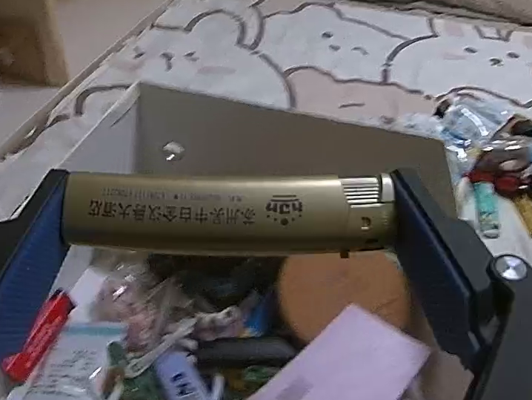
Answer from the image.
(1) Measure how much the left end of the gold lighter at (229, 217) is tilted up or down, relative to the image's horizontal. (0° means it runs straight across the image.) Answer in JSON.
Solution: {"direction": "none", "degrees": 0}
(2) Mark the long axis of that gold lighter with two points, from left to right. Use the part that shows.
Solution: (63, 209) and (395, 209)
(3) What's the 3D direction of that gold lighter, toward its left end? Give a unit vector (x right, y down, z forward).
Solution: [-1.00, 0.01, -0.04]
